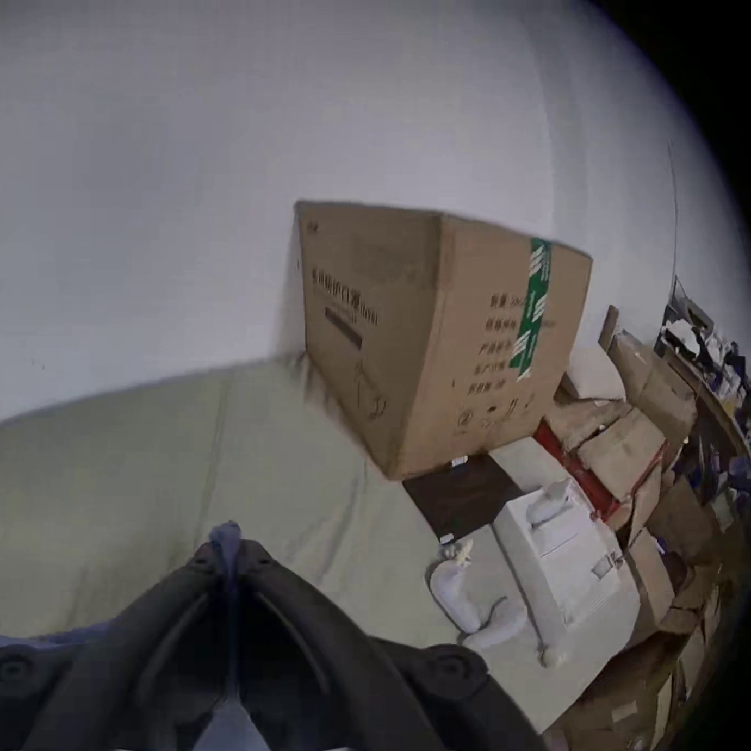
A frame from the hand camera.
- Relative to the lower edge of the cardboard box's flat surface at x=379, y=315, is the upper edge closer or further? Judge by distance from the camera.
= closer
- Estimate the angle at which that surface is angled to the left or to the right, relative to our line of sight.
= 59° left
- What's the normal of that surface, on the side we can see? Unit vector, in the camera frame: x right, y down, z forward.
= [-0.87, 0.14, -0.48]
